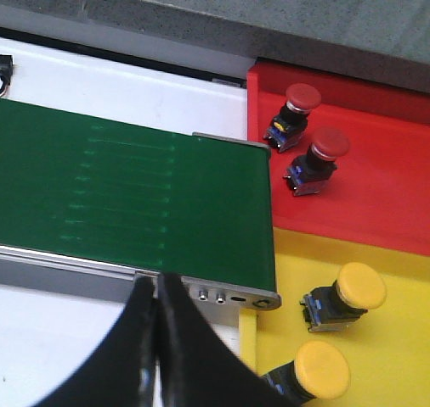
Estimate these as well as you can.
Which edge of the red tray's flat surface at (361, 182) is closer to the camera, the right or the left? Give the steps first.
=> Normal (right, down, forward): (0.25, -0.57, -0.79)
Result: The left edge.
